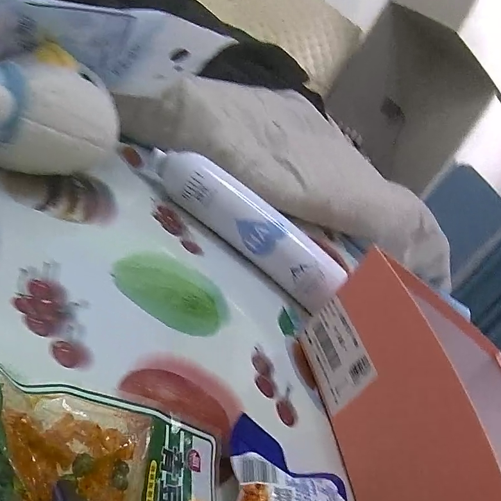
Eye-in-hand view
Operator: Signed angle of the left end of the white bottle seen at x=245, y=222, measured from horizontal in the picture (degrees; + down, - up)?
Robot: -38
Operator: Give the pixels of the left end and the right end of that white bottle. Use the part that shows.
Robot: x=152, y=154 and x=333, y=297
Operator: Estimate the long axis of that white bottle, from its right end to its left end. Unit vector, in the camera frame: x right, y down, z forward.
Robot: x=-0.79, y=-0.61, z=-0.03
